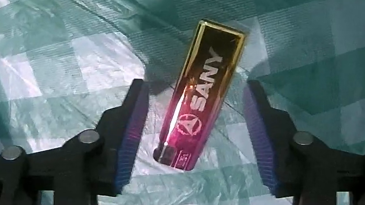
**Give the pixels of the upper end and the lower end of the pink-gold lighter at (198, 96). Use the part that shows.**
(222, 24) and (172, 167)

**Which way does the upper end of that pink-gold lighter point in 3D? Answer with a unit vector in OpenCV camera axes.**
(0.28, -0.85, -0.45)

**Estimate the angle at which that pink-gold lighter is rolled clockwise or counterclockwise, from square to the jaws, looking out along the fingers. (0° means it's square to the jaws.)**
17 degrees clockwise

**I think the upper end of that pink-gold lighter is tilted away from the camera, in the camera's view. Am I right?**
no

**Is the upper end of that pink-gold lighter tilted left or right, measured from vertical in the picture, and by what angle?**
19 degrees right

